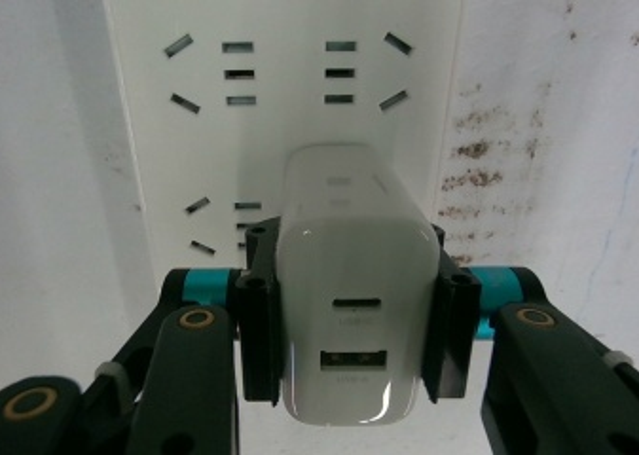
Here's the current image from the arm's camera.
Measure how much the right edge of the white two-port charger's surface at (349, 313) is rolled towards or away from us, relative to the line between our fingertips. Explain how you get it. Normal (right, down, forward): [0.09, 0.35, -0.93]
Line between the fingertips: [1.00, 0.01, 0.06]
Result: away from us by 2°
